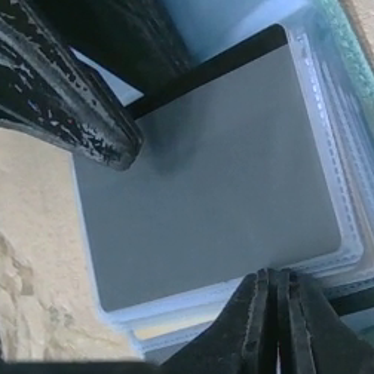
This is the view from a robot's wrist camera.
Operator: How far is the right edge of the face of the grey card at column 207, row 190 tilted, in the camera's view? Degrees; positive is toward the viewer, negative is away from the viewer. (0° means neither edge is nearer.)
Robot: 41
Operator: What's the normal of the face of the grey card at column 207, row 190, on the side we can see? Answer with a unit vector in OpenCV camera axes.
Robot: (-0.67, 0.03, -0.74)
